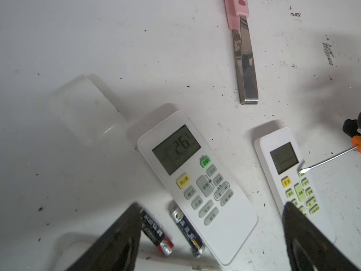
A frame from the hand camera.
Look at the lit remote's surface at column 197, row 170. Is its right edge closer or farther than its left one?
farther
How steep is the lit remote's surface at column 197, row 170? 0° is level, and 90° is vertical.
0 deg
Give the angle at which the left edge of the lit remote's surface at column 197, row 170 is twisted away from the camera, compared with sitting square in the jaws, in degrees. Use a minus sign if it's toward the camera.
-20
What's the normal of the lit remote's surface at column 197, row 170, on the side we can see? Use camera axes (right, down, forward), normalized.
x=0.20, y=-0.18, z=-0.96
